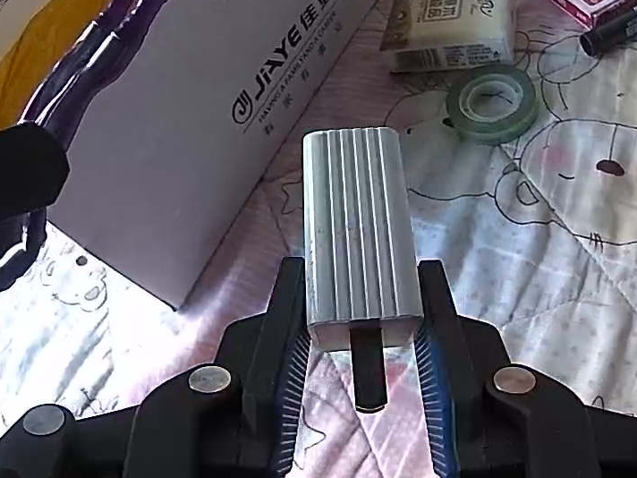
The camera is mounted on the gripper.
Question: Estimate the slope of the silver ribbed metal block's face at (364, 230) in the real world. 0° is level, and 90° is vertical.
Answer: 22°

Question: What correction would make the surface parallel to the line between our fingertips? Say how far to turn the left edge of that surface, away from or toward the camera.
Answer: Turn it away from the camera by 2°

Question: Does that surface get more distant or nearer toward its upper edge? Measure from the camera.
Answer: More distant

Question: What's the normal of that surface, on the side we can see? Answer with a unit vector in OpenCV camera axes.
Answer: (-0.03, -0.41, -0.91)

